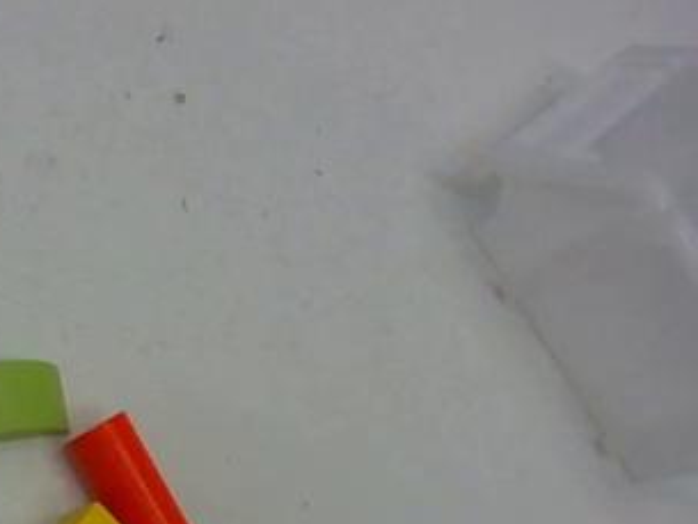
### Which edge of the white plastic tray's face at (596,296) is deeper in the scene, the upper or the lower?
The lower edge.

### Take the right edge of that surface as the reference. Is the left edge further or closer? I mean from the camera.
Further.

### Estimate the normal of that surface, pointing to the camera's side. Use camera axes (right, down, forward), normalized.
x=-0.60, y=0.44, z=-0.67

